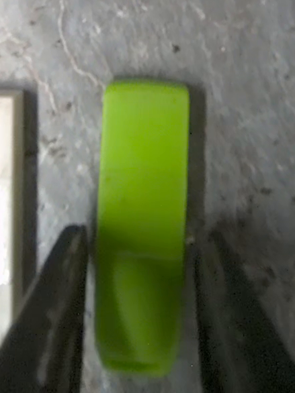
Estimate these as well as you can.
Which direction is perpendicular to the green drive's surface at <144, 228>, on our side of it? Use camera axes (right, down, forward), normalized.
[-0.04, 0.34, -0.94]
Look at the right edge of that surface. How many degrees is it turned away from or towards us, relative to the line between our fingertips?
towards by 2 degrees
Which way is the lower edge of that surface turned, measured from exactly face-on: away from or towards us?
away
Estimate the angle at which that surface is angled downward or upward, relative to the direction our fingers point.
up by 30 degrees
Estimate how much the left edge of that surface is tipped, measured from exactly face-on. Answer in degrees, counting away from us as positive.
3
